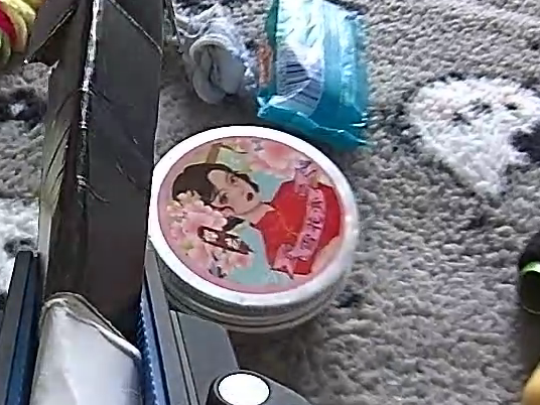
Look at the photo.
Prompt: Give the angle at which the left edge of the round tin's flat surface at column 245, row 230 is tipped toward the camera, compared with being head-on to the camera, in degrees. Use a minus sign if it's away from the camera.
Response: 10

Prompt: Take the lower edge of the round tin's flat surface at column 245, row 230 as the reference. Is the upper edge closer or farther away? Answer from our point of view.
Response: Farther away

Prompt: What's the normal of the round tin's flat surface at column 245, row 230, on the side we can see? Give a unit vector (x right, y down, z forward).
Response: (0.17, -0.59, -0.79)

